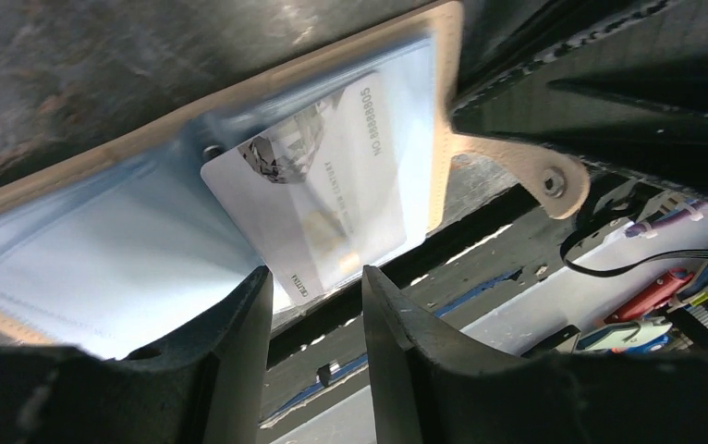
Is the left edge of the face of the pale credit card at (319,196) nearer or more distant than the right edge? Nearer.
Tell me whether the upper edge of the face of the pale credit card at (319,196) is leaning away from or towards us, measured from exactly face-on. Towards us.
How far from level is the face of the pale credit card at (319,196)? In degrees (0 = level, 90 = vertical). 4 degrees.
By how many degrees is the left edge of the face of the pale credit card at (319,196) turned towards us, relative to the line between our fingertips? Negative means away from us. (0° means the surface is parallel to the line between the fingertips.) 25
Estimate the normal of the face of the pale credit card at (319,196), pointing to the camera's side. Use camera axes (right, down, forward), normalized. x=0.48, y=0.63, z=-0.61
